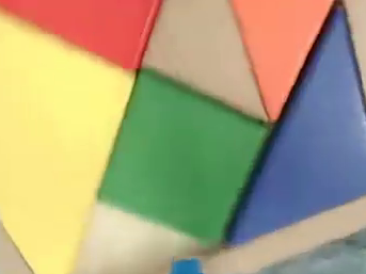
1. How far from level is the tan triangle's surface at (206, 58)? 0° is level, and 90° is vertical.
2 deg
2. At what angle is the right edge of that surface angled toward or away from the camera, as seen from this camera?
7 deg away from the camera
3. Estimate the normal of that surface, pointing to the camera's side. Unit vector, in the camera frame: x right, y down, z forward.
x=0.07, y=0.24, z=-0.97
